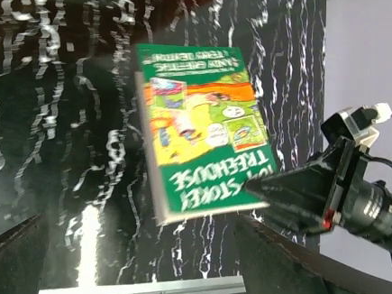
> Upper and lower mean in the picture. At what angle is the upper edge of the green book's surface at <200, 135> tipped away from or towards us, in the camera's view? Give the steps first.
Normal (right, down, forward): x=0.31, y=-0.42, z=-0.85
Result: away from us by 29 deg
